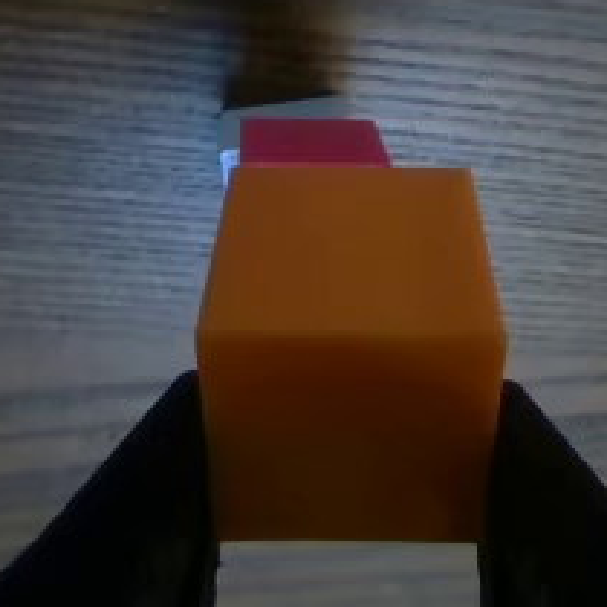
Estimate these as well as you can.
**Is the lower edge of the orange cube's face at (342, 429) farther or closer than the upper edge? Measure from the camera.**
Farther.

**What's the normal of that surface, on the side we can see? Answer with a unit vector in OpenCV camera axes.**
(-0.03, 0.52, -0.85)

